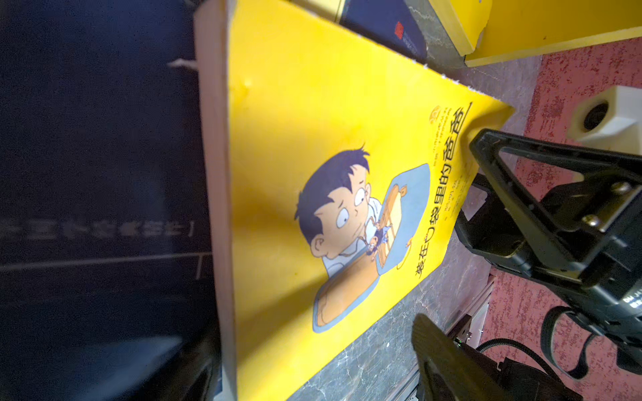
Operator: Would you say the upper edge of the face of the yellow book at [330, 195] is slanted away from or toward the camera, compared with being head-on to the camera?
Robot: toward the camera
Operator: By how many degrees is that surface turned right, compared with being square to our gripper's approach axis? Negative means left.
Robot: 39
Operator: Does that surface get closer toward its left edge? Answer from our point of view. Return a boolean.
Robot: true
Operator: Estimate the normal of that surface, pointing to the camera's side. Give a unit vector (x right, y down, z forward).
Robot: [0.64, 0.33, -0.69]
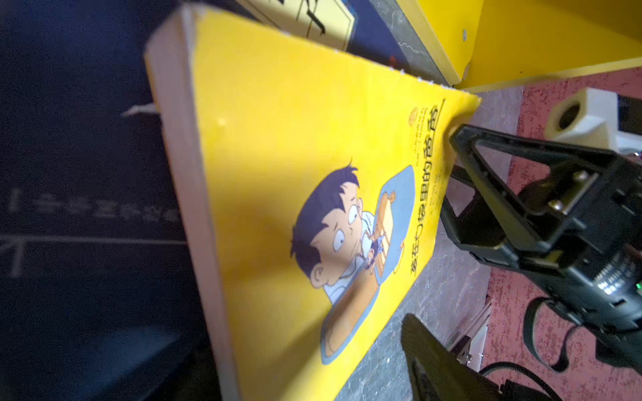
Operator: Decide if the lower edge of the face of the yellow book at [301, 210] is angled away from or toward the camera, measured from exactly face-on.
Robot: away from the camera
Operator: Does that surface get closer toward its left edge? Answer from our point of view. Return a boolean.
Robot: true
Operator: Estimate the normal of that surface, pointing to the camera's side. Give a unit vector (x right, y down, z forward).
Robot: [0.73, 0.24, -0.64]
